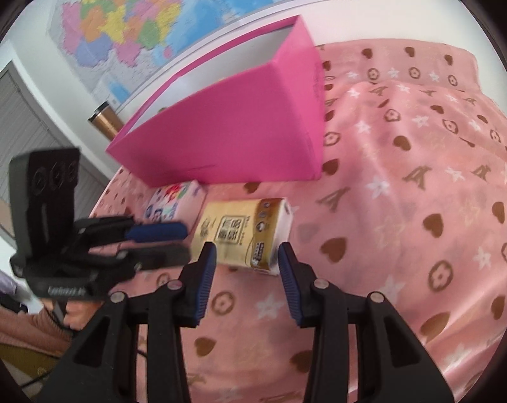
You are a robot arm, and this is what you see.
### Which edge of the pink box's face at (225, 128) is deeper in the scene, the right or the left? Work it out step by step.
Normal (right, down, forward): [-0.28, 0.86, -0.43]
Result: left

